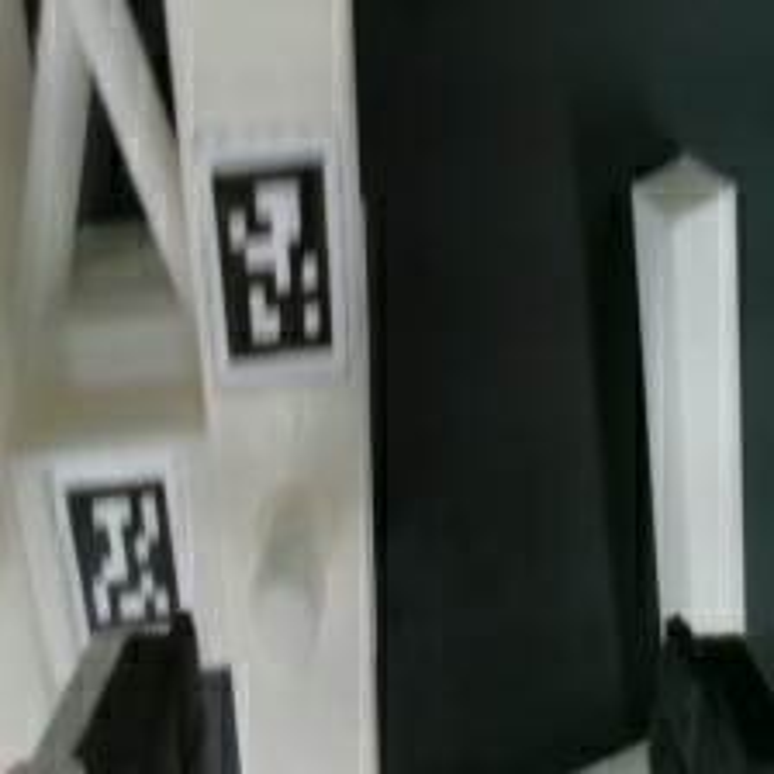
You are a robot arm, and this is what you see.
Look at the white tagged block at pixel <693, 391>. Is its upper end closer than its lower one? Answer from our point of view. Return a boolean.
True
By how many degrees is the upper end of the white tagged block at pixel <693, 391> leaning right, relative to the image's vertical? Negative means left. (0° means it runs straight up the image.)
-2
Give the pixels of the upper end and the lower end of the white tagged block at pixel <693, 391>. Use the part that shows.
<686, 156> and <700, 630>
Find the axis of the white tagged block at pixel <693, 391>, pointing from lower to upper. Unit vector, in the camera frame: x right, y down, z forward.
(-0.28, -0.86, -0.42)
